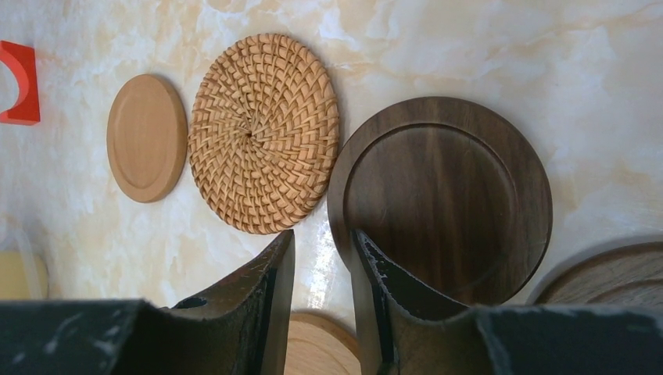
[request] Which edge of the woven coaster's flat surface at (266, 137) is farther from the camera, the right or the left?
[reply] Left
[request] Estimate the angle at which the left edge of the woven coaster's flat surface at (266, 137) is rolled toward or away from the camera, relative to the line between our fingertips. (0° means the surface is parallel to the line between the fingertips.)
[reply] 32° away
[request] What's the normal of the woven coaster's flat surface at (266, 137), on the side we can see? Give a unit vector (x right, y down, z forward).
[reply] (-0.52, 0.05, -0.86)
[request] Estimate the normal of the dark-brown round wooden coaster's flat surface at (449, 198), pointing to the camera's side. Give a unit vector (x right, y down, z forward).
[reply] (-0.51, 0.04, -0.86)
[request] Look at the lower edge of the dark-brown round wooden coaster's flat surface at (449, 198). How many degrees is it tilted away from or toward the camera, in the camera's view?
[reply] 4° away
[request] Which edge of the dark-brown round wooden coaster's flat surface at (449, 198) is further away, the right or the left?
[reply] Left
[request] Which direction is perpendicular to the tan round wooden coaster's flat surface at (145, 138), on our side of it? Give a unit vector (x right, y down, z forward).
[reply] (-0.52, 0.05, -0.85)
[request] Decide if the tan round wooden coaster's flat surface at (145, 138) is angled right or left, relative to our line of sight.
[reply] Left
